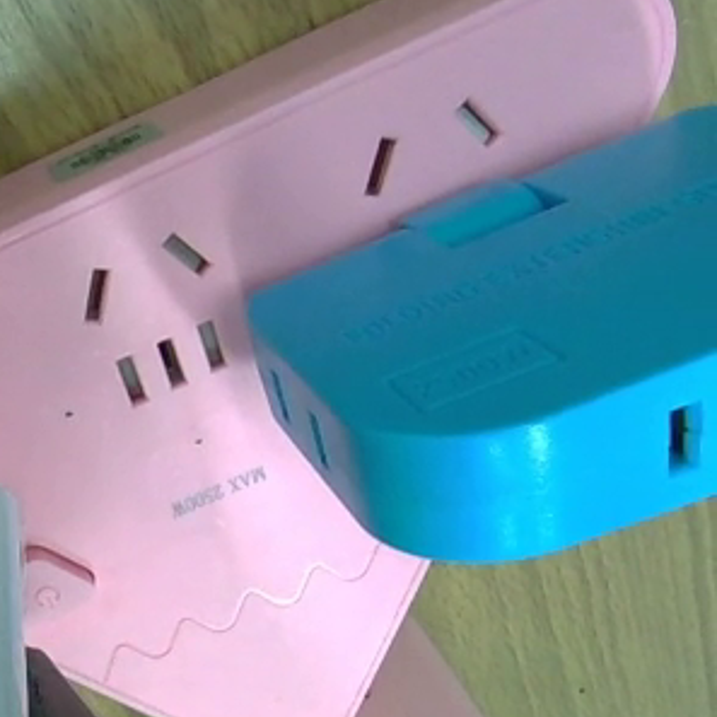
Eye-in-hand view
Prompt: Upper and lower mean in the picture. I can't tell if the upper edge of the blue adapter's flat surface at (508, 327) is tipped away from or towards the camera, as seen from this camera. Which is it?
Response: away from the camera

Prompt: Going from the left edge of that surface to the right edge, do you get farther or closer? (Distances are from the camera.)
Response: closer

